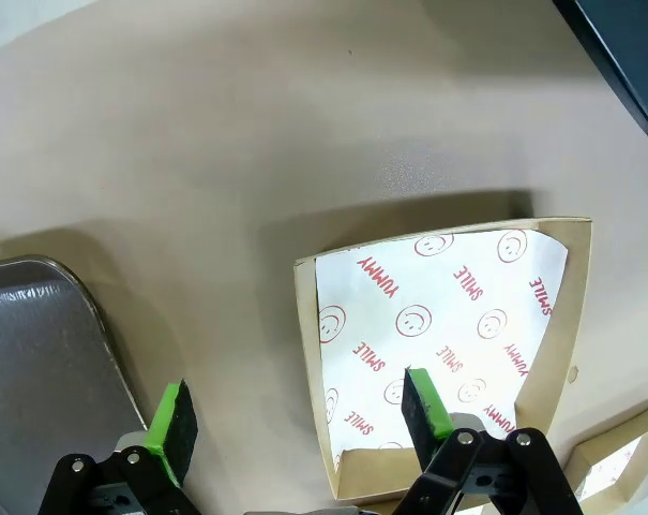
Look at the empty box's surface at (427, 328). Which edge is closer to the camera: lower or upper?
The upper edge.
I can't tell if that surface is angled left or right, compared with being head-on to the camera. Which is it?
Right.
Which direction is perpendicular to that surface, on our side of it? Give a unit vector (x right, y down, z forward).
x=0.09, y=0.34, z=-0.94
